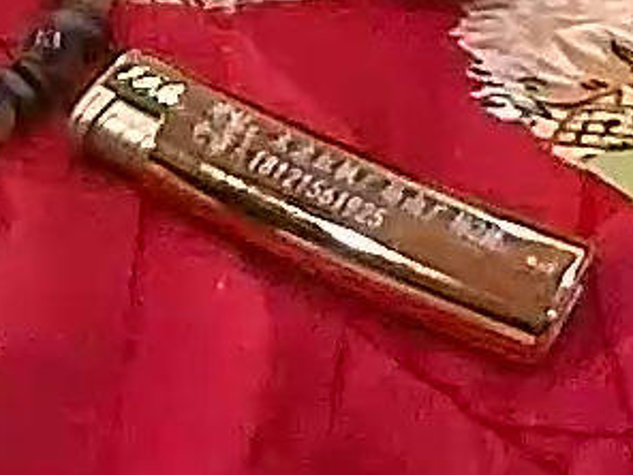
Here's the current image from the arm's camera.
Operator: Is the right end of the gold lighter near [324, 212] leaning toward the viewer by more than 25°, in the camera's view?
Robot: No
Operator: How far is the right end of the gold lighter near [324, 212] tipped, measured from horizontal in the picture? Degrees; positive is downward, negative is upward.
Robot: 25
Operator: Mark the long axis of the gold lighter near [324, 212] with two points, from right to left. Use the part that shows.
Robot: [572, 317] and [83, 90]
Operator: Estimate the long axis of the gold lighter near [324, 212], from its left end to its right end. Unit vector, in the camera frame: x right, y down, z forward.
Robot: (0.85, 0.45, -0.26)
